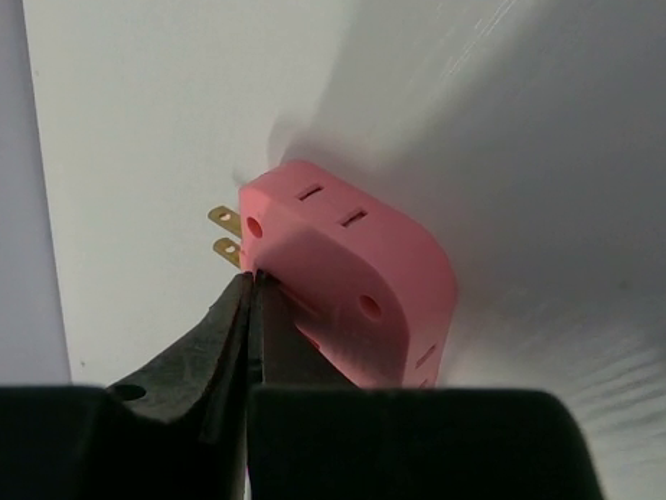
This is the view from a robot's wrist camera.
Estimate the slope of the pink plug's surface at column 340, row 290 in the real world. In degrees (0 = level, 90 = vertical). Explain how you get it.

Normal (right, down, forward): x=-0.68, y=0.46, z=-0.57
Up: x=-0.67, y=0.48, z=-0.56
Result: 2 degrees

